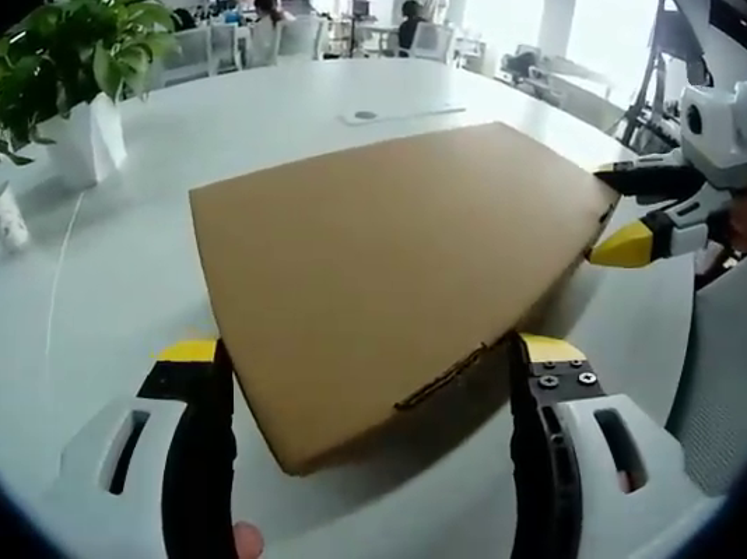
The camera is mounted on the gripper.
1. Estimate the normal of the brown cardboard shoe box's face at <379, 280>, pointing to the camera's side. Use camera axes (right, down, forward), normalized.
[0.08, -0.61, -0.79]
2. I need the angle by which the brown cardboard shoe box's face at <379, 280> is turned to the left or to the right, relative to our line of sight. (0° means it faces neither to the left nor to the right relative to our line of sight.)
7° right
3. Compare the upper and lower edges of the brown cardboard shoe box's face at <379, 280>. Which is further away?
upper
